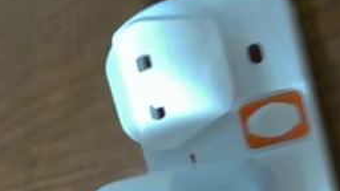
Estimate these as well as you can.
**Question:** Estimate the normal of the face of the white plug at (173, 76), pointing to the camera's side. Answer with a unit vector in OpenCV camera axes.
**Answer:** (-0.51, 0.07, -0.86)

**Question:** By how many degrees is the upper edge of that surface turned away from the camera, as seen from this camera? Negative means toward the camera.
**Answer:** -2

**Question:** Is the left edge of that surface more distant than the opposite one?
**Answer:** Yes

